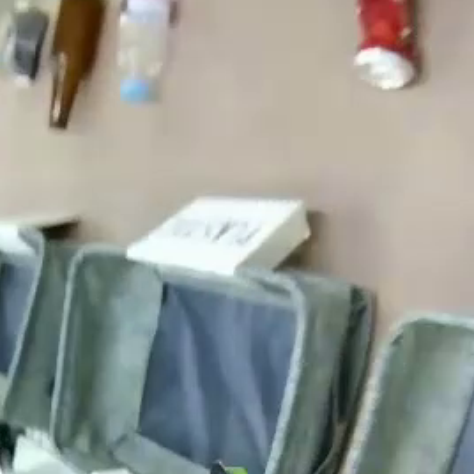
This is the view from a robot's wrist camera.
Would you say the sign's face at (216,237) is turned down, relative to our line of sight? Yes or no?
No.
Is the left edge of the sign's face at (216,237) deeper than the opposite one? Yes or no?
Yes.
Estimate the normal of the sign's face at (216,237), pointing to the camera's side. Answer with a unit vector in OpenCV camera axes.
[-0.31, -0.84, -0.44]
